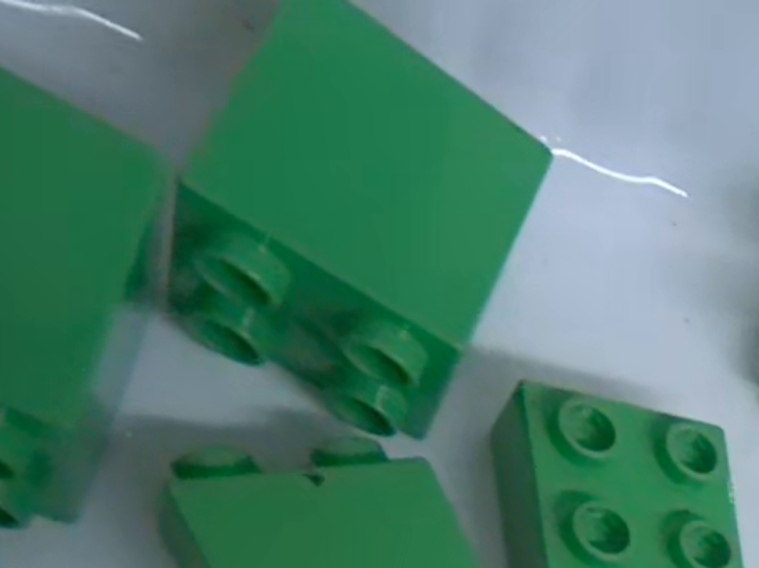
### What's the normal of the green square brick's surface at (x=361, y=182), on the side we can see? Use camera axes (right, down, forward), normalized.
(0.21, -0.46, -0.86)

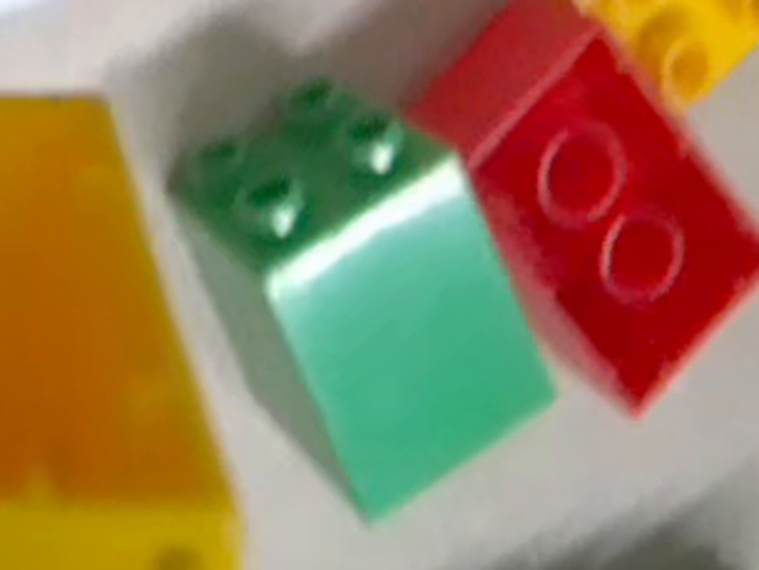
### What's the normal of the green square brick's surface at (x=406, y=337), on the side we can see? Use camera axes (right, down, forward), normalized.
(0.42, 0.37, -0.83)

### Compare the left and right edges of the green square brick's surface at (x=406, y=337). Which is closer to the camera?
the left edge

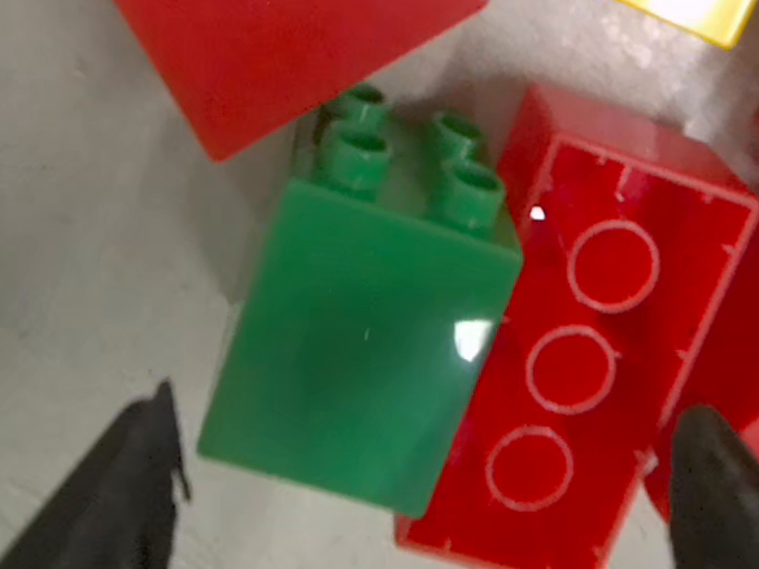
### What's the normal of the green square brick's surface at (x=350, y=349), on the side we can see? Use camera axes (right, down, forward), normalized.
(0.05, 0.54, -0.84)

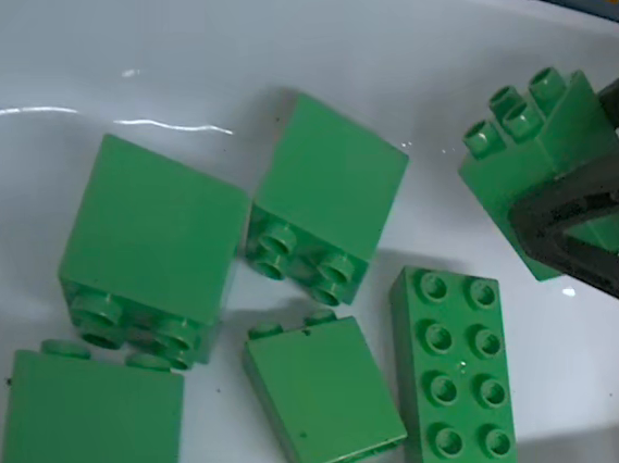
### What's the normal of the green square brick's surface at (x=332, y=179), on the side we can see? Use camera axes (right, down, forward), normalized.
(0.18, -0.43, -0.88)

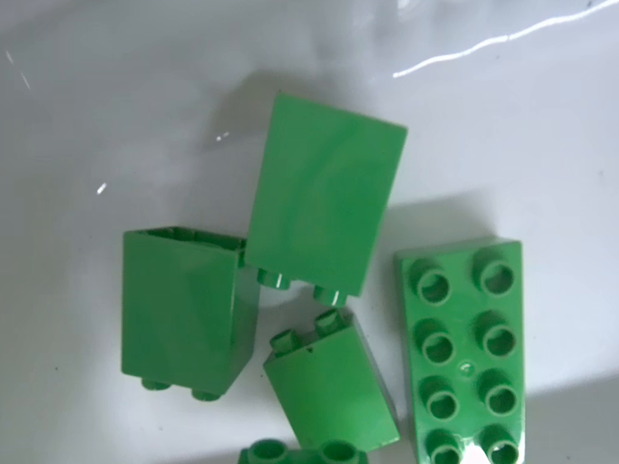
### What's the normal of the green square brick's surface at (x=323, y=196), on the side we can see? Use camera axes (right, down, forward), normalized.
(-0.10, 0.09, -0.99)

